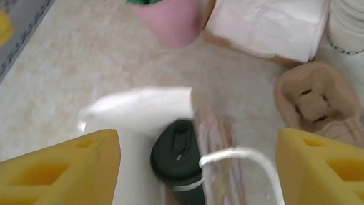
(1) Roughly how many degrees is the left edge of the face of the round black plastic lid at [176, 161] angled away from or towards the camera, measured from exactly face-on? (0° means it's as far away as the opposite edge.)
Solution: Away by 25 degrees.
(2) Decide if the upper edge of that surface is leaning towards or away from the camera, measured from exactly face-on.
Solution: Away.
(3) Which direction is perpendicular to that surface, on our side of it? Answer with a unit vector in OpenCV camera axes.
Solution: x=-0.39, y=-0.41, z=-0.83
